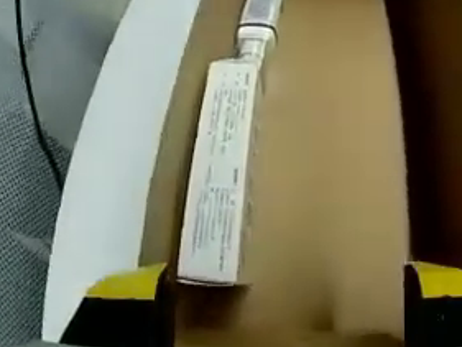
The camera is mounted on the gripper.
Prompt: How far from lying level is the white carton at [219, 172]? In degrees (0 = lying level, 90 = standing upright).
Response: 1°

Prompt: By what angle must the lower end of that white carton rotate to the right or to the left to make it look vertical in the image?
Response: turn it 7° to the right

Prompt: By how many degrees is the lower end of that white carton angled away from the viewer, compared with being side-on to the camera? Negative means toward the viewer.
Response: -20

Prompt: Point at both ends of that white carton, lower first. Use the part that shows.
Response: [208, 285] and [235, 59]

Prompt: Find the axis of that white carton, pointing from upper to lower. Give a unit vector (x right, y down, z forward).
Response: (-0.11, 0.95, -0.30)

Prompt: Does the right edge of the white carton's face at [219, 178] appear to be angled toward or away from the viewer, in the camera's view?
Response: toward the viewer

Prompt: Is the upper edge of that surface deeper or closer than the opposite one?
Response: deeper

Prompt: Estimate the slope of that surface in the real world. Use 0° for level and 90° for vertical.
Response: 2°

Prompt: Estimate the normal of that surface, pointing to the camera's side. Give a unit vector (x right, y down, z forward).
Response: (-0.18, -0.32, -0.93)

